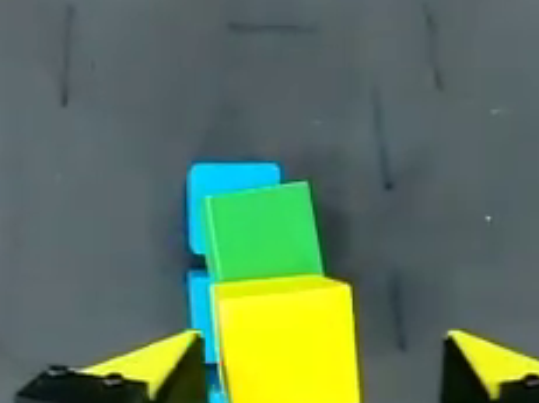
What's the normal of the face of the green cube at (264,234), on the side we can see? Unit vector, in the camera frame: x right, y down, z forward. (0.16, -0.04, -0.99)
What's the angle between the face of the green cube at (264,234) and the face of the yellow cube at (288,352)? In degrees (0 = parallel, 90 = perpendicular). 1 degree.
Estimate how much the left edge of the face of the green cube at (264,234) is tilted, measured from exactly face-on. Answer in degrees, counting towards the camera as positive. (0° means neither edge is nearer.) 9
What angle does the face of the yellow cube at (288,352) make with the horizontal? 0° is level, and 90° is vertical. 2 degrees.
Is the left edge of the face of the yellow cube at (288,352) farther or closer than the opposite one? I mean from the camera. Closer.
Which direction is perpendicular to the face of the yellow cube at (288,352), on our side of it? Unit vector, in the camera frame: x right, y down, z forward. (0.15, -0.04, -0.99)
